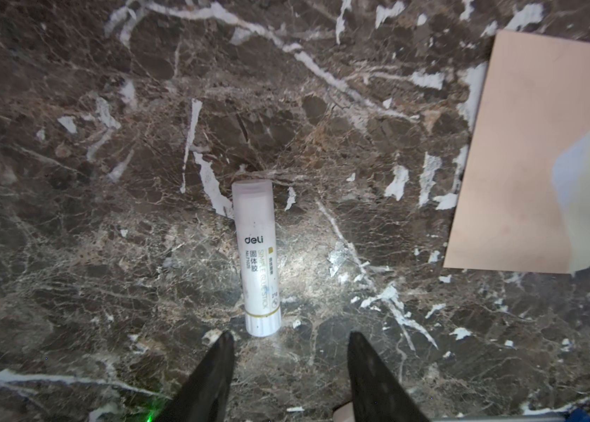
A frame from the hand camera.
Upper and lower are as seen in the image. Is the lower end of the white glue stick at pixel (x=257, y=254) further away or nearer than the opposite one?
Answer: further away
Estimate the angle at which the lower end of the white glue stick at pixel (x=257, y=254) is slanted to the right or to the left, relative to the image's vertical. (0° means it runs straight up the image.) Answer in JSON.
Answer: {"direction": "right", "degrees": 5}
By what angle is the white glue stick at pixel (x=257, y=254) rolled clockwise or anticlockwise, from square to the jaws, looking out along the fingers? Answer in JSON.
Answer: {"direction": "anticlockwise", "degrees": 3}
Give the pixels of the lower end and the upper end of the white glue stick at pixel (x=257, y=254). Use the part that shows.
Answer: (x=264, y=336) and (x=251, y=179)
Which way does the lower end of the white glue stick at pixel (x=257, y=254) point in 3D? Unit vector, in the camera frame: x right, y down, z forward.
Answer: x=0.05, y=0.98, z=0.22
